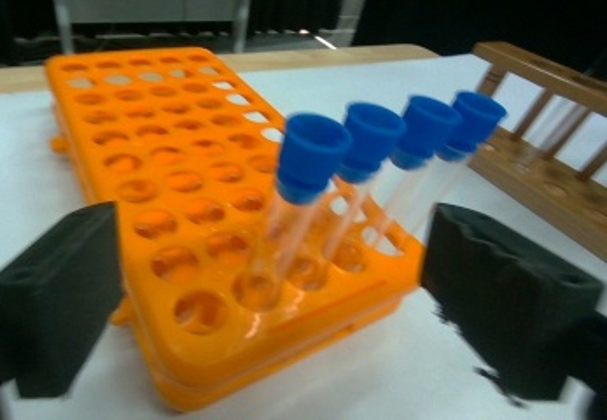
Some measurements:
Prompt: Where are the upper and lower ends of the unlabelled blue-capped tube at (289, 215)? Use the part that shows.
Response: (323, 117) and (256, 311)

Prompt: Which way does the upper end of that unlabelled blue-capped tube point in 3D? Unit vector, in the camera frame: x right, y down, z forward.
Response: [0.23, -0.61, -0.75]

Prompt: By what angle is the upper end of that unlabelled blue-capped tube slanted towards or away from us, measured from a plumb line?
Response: 9 degrees towards

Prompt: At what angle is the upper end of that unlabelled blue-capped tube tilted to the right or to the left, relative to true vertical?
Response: 1 degree right

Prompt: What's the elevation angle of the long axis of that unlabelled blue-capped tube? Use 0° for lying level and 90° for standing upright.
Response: 81 degrees

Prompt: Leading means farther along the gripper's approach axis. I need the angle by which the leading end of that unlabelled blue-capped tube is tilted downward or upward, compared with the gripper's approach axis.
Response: 56 degrees down

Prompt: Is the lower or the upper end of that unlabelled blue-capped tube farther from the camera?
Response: lower

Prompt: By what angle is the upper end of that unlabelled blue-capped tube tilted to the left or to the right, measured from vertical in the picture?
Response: 19 degrees right

